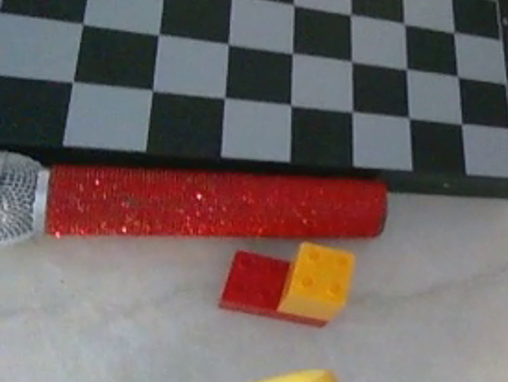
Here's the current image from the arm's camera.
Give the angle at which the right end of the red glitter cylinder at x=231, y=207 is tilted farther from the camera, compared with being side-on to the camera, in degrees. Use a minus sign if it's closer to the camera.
6

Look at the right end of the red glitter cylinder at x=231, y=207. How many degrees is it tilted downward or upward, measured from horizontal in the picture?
2 degrees down.

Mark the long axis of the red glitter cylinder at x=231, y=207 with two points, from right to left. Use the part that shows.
x=386, y=212 and x=47, y=201

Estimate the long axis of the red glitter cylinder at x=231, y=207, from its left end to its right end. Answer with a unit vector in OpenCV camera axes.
[0.99, 0.06, 0.13]

